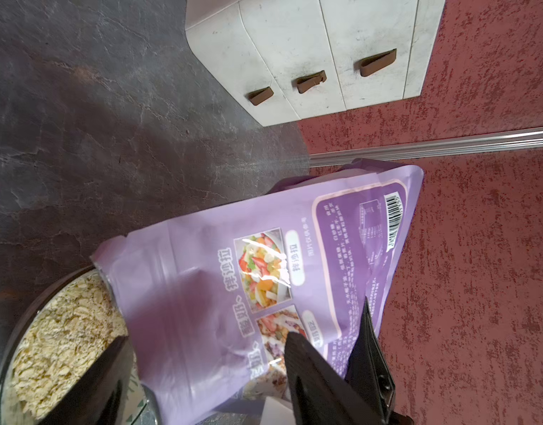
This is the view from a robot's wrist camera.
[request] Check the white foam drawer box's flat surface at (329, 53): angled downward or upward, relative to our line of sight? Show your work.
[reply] Normal (right, down, forward): [-0.06, 0.99, -0.10]
Result: Down
